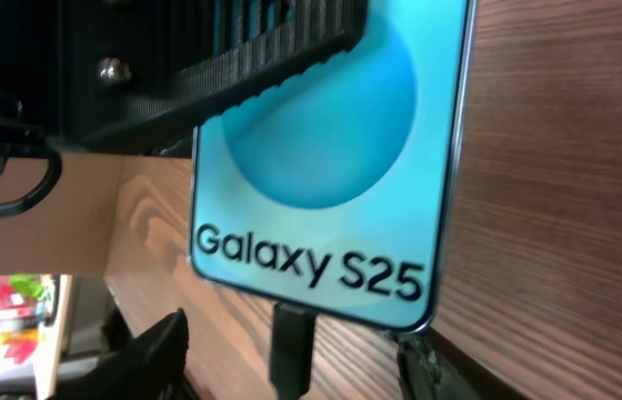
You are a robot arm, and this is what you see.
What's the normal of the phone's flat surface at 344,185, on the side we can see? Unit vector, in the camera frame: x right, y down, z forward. x=-0.39, y=0.03, z=-0.92
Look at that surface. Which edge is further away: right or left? Left
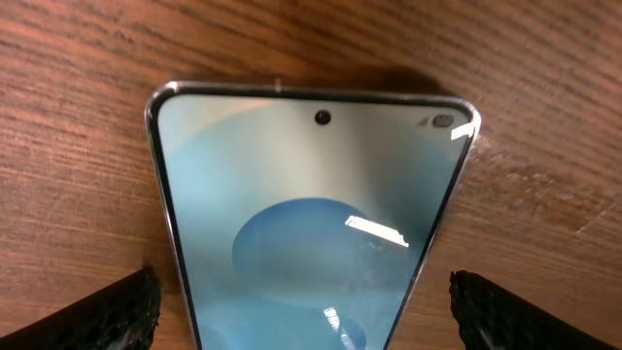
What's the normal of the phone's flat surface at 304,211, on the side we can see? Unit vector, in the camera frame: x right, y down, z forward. x=0.12, y=0.55, z=-0.83
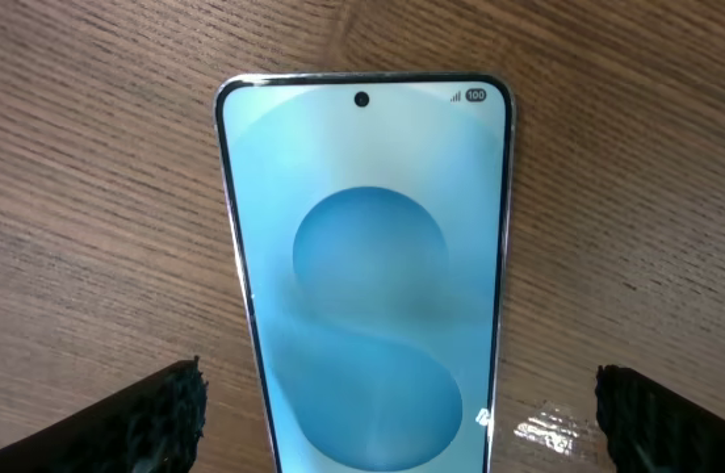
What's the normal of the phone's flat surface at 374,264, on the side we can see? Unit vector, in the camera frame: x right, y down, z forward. x=-0.13, y=0.35, z=-0.93
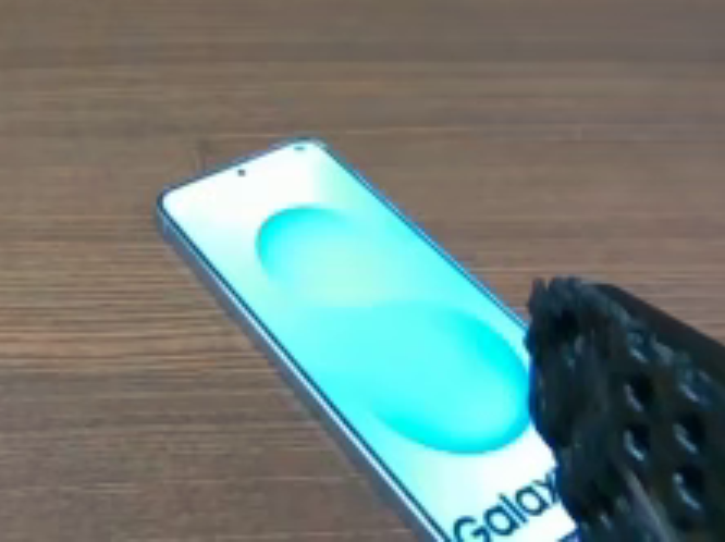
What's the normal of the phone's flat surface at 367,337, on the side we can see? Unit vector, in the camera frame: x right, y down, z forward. x=0.18, y=-0.67, z=-0.72
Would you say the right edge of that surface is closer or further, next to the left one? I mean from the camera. Further
